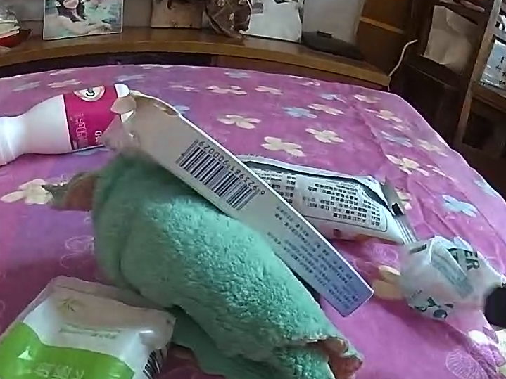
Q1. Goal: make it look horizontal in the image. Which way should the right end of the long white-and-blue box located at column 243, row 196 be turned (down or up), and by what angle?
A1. Turn it 39° up

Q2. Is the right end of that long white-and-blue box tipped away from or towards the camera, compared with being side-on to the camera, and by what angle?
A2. 21° away

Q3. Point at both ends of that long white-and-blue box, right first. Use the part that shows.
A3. column 362, row 305 and column 113, row 103

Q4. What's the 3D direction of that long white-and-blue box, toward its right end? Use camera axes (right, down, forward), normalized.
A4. [0.71, 0.63, 0.31]

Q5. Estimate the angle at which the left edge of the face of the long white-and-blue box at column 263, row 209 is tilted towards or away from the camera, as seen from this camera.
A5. 13° towards

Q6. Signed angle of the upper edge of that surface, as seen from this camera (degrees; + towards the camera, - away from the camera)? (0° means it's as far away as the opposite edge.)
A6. 19

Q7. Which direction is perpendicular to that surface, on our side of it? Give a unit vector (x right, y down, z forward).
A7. [0.19, 0.27, -0.94]

